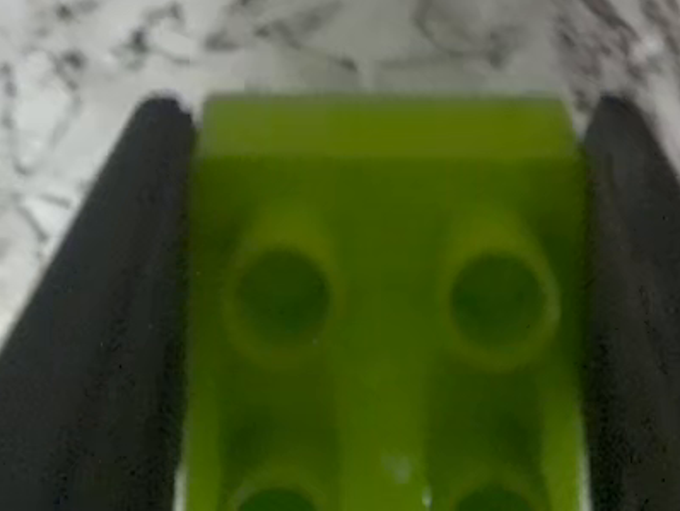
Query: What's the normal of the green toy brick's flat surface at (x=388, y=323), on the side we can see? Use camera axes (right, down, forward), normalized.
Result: (-0.04, 0.46, -0.89)
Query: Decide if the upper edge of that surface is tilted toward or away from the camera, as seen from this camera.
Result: Toward the camera
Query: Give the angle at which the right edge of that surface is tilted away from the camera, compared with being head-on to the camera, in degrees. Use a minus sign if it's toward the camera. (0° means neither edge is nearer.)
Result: -1
